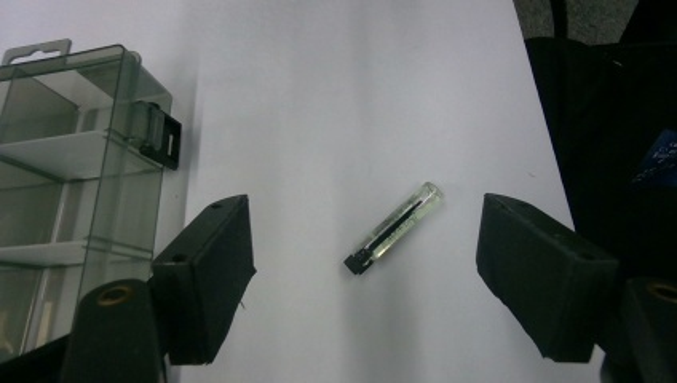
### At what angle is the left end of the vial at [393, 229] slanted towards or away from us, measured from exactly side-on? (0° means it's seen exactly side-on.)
Towards us by 11 degrees

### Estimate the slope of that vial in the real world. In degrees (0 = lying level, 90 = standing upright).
2 degrees

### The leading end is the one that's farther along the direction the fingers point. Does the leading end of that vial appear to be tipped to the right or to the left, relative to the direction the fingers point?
To the right

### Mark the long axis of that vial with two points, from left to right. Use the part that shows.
[351, 270] and [436, 187]

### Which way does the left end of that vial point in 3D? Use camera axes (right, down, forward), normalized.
(-0.73, 0.67, -0.15)

